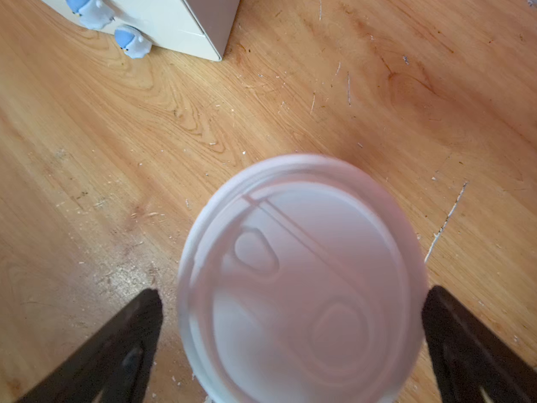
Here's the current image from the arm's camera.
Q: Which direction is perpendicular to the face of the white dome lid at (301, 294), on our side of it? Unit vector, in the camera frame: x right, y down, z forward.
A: (-0.09, 0.04, -1.00)
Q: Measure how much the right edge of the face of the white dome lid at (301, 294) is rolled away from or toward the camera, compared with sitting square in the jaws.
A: 0°
